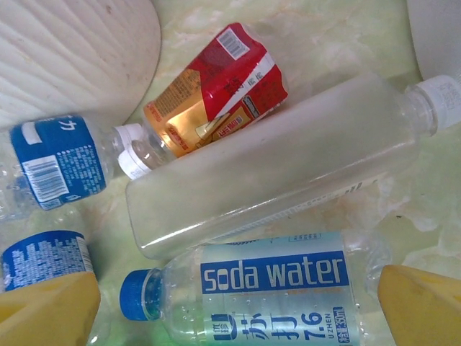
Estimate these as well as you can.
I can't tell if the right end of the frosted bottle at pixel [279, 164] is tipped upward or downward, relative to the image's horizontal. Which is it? Upward.
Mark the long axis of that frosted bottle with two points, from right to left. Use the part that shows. [459, 85] and [131, 229]
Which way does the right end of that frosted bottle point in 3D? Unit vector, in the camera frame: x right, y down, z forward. (0.90, -0.40, -0.19)
